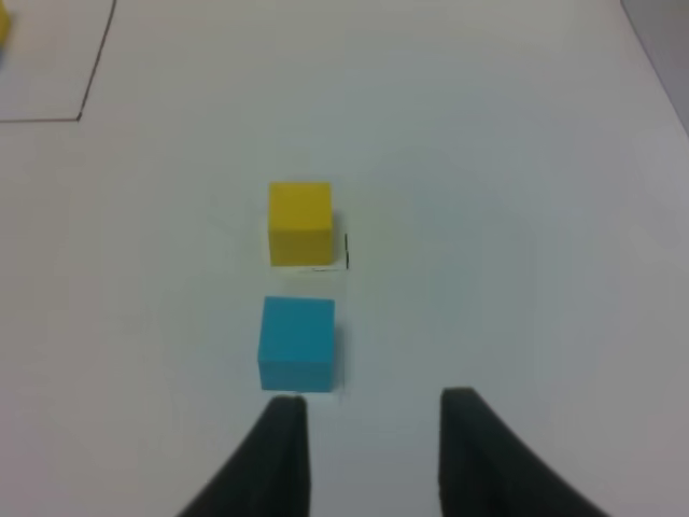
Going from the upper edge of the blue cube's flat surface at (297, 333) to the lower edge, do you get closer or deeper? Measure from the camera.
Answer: Closer
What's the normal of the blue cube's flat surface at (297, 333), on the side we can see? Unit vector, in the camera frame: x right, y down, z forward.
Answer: (0.06, -0.56, -0.82)
